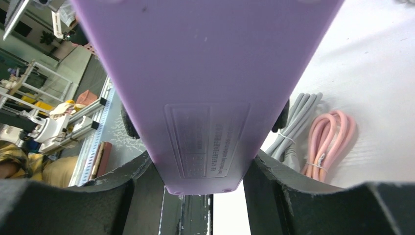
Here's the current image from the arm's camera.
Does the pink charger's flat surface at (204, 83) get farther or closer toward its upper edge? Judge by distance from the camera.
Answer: Closer.
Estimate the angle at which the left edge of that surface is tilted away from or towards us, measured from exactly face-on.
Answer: Towards by 4 deg.
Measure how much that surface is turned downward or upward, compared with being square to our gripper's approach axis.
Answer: Down by 3 deg.
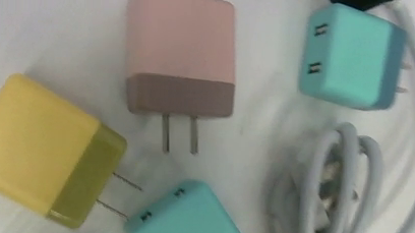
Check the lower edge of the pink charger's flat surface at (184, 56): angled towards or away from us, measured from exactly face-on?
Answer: Towards.
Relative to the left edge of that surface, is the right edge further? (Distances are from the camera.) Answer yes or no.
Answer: Yes.
